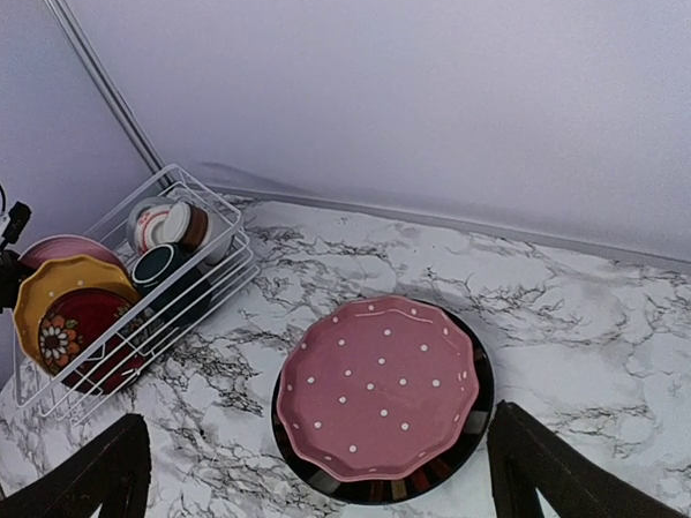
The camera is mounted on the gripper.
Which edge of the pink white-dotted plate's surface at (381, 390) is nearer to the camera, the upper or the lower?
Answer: Lower
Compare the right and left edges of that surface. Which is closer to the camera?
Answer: Right
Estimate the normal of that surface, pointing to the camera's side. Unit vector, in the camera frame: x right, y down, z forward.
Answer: x=-0.29, y=-0.64, z=-0.71
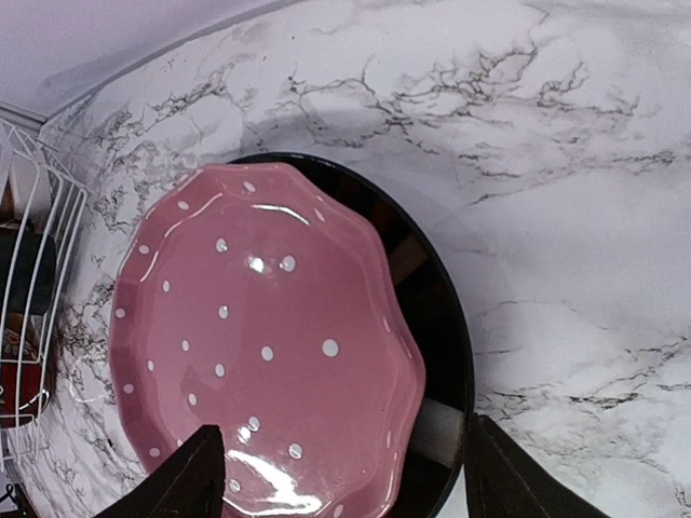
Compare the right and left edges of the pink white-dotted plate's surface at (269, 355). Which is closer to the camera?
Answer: Right
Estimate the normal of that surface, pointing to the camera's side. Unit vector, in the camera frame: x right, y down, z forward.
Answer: x=-0.46, y=-0.11, z=-0.88
